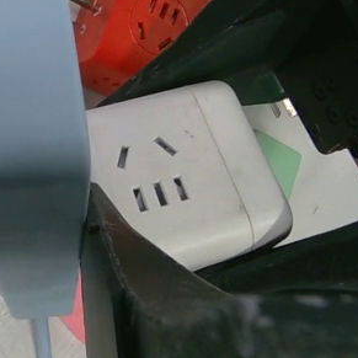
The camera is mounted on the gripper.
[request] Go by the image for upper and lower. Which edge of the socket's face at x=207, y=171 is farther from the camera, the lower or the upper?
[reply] the upper edge
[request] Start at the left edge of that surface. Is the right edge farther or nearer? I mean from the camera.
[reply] farther
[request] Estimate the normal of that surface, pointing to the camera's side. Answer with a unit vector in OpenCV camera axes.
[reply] [0.18, -0.37, -0.91]
